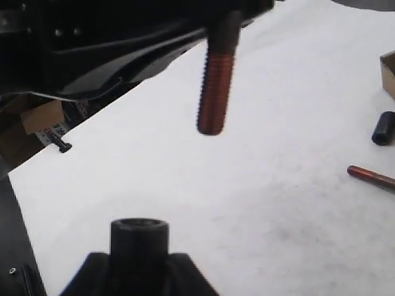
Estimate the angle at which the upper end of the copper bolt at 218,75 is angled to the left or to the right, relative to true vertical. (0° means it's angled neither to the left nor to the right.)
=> 30 deg to the right.
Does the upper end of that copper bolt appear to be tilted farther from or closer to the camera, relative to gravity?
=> Farther from the camera.
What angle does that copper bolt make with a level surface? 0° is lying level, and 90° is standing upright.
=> 56 deg.
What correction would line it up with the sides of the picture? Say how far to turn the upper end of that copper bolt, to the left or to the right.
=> Turn it 9 deg to the left.
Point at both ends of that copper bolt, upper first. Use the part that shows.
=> 228,10 and 208,135
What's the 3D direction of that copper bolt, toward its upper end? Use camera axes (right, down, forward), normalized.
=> [0.13, -0.94, -0.31]
